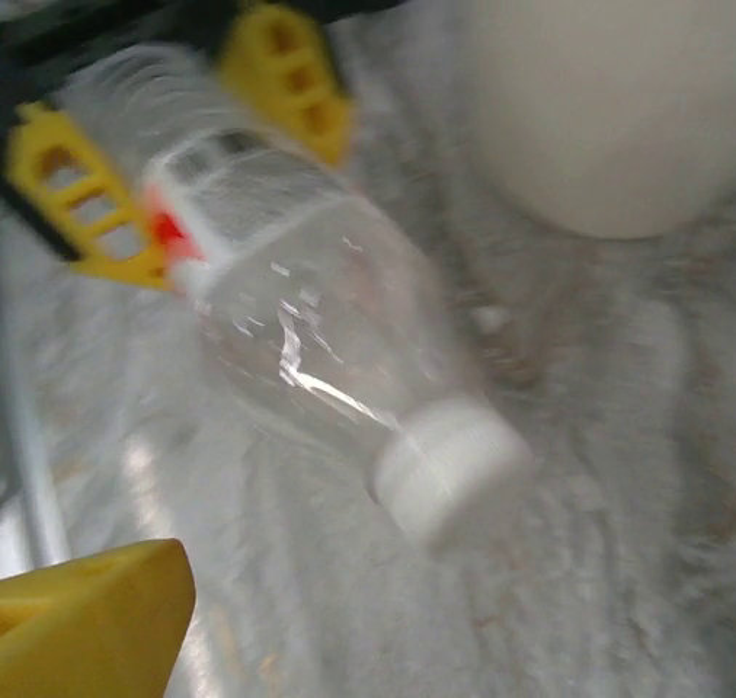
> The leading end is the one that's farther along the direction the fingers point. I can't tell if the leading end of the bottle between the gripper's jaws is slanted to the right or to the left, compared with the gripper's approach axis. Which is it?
To the left.
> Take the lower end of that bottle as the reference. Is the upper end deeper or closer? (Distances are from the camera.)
Deeper.
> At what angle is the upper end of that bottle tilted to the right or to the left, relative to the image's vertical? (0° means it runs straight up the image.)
To the left by 38 deg.
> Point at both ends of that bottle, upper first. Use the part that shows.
(116,50) and (490,528)
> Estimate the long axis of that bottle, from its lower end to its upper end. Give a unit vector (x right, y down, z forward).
[-0.56, -0.71, 0.42]
